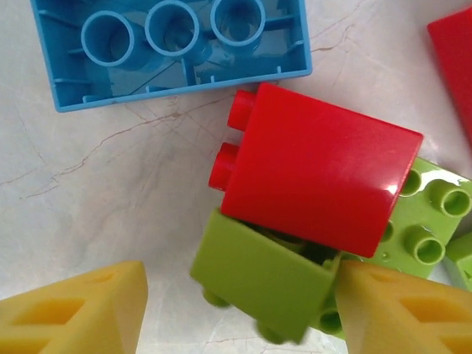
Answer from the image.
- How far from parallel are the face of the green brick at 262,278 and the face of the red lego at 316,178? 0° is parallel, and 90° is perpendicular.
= 9°
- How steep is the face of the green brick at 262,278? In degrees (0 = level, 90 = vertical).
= 9°
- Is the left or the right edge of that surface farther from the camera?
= Left
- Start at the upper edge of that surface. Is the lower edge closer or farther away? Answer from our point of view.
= Farther away
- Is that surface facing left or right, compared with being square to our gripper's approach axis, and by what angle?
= 11° left
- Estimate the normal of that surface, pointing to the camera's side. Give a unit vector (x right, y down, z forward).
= [-0.19, 0.25, -0.95]
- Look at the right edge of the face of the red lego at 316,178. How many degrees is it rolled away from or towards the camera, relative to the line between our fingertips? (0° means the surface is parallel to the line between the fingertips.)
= 2° towards
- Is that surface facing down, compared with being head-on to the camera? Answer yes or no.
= Yes
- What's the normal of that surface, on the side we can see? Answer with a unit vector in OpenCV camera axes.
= [-0.05, 0.26, -0.97]
